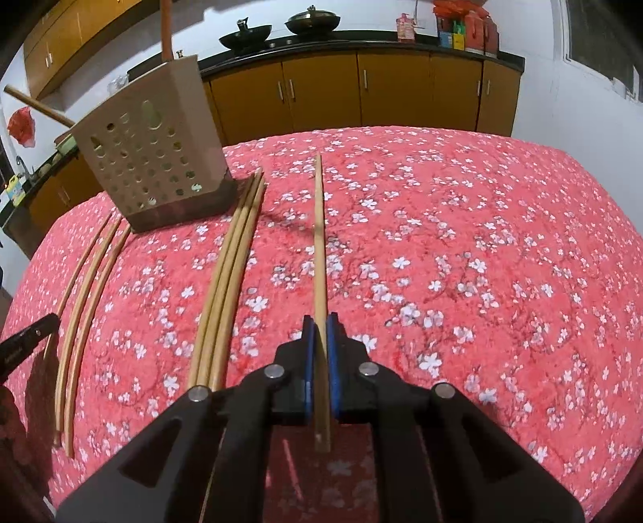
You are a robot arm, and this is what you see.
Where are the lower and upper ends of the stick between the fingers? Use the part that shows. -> (x=322, y=452) and (x=319, y=153)
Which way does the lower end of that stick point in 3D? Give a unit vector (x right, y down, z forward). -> (0.01, 0.75, -0.66)
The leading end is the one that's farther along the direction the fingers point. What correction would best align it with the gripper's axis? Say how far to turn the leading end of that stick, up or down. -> Turn it 34 degrees down.
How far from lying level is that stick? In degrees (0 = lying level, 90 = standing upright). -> 1 degree.
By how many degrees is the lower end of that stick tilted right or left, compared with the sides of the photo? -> 1 degree right.
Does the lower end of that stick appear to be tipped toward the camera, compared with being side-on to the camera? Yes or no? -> Yes.
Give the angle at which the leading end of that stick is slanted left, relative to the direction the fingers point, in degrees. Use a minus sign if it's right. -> 1
